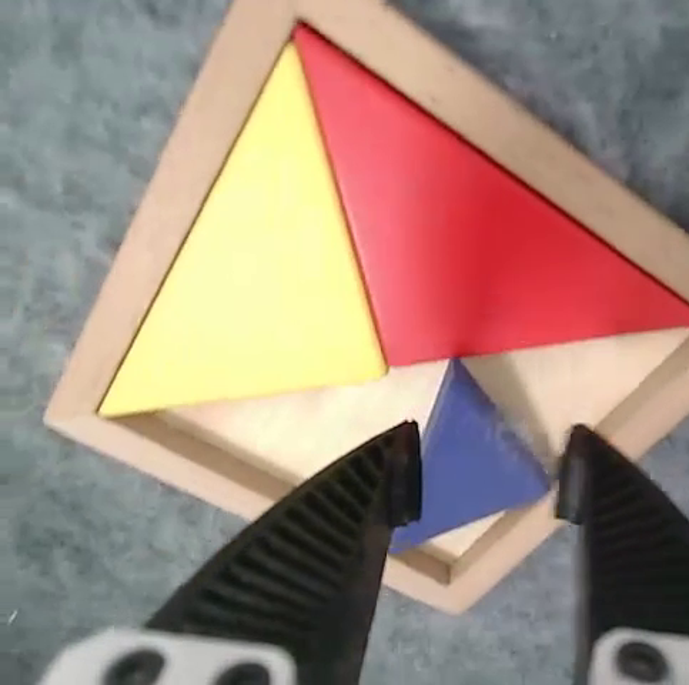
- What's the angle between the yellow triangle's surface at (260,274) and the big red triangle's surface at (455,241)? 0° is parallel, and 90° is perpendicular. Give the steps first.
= Normal (right, down, forward): x=-0.17, y=0.49, z=-0.85
Other normal: x=-0.18, y=0.51, z=-0.84
Result: 2 deg.
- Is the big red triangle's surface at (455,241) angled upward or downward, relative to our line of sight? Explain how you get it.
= Normal (right, down, forward): x=-0.18, y=0.51, z=-0.84
Result: Down.
